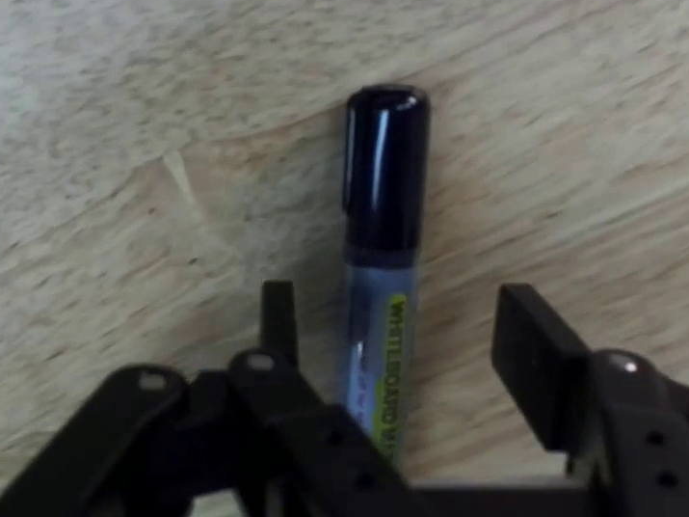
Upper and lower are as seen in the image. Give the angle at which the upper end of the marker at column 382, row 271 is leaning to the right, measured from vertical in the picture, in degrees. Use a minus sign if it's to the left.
2

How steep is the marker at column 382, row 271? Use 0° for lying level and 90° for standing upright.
2 degrees.

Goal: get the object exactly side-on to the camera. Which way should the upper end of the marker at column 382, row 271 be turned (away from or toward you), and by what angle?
Turn it 18 degrees away from me.

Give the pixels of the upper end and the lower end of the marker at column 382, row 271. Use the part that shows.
column 389, row 85 and column 375, row 461

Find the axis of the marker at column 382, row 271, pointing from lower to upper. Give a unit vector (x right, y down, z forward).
x=0.02, y=-0.96, z=-0.28

